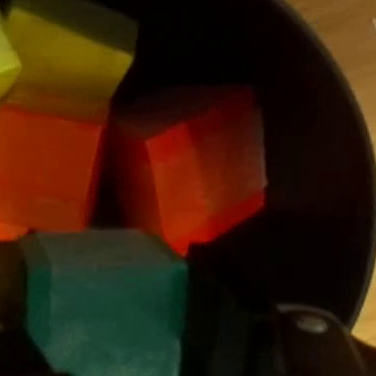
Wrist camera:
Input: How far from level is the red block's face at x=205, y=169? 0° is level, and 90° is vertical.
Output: 34°
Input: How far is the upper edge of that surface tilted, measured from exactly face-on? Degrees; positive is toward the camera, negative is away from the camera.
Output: 13
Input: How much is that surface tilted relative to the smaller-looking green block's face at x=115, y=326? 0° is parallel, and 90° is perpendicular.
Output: 19°
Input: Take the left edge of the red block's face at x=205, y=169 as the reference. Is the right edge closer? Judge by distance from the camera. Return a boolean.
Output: false
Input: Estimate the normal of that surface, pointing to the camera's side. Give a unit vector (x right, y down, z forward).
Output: x=0.66, y=0.19, z=-0.73
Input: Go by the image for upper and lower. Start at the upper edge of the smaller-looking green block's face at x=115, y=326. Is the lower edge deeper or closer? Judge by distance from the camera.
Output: deeper
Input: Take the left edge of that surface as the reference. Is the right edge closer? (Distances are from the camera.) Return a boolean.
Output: false
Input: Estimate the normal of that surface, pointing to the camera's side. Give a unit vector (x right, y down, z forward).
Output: x=0.41, y=0.08, z=-0.91
